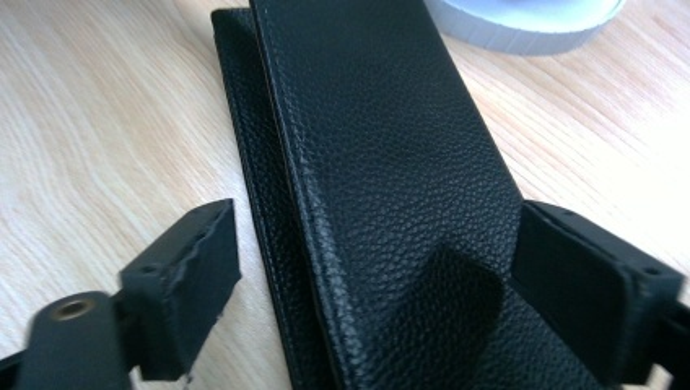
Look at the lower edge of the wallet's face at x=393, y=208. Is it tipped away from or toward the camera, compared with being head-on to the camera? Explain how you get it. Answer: Normal (right, down, forward): (0.26, -0.42, -0.87)
Result: Toward
